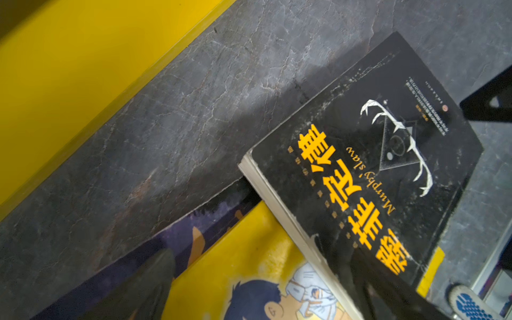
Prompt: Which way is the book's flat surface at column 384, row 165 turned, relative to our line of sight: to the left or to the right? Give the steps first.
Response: Normal (right, down, forward): (0.30, -0.21, -0.93)
Result: right

